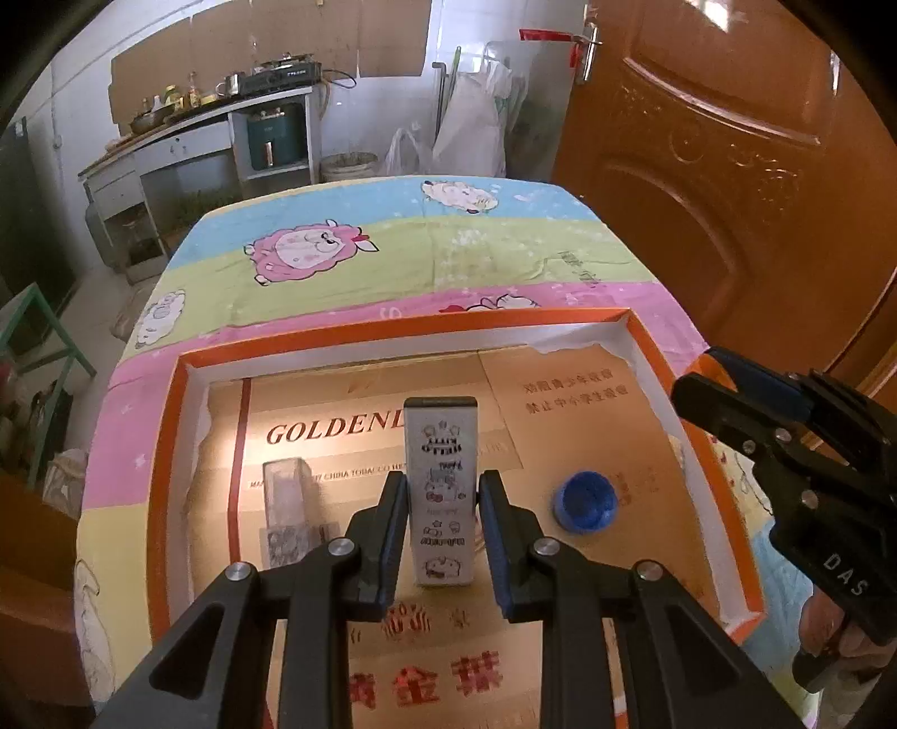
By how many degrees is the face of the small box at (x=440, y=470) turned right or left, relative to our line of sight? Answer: right by 1°
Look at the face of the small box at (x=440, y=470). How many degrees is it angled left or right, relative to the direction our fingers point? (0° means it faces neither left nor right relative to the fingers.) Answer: right by 1°
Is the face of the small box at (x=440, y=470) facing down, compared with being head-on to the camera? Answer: yes
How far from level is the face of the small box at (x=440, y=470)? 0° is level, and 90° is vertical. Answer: 46°
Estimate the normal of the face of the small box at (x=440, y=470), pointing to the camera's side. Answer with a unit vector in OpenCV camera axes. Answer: [0.03, 0.09, -1.00]
